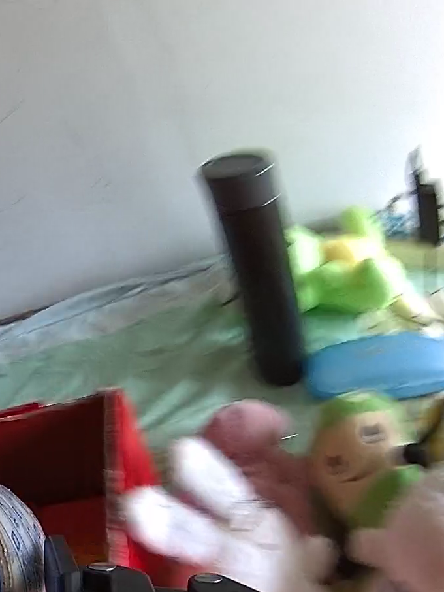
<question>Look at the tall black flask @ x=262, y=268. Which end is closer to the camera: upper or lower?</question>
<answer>upper</answer>
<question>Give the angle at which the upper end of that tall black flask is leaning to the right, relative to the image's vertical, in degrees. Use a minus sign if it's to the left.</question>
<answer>-11</answer>
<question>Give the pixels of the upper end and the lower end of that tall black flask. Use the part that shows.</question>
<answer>x=235, y=152 and x=279, y=386</answer>
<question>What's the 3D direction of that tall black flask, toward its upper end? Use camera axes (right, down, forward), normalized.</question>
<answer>x=-0.18, y=-0.82, z=-0.54</answer>
